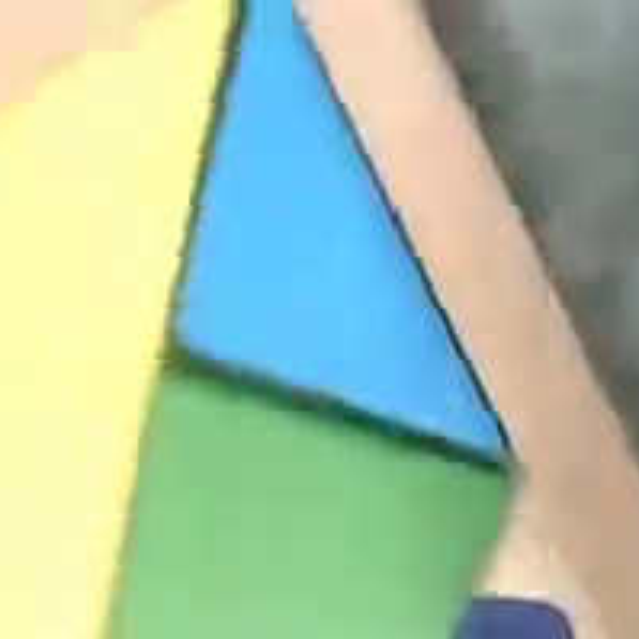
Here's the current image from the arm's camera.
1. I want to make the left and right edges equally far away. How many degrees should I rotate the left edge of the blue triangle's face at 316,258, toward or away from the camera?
Turn it toward the camera by 12 deg
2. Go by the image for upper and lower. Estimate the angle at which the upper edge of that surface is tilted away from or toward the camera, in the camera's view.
Toward by 1 deg
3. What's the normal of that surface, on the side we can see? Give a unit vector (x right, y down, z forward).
(-0.20, 0.05, -0.98)
